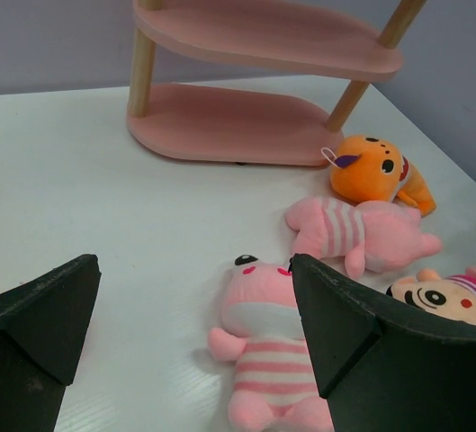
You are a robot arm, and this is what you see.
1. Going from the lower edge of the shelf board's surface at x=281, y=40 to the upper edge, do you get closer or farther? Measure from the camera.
farther
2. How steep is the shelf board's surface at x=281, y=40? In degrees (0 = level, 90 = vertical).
0 degrees
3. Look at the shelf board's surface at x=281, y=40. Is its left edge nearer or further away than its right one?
nearer
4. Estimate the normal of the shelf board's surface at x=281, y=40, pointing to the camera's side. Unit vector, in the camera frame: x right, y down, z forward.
[0.29, -0.59, -0.76]
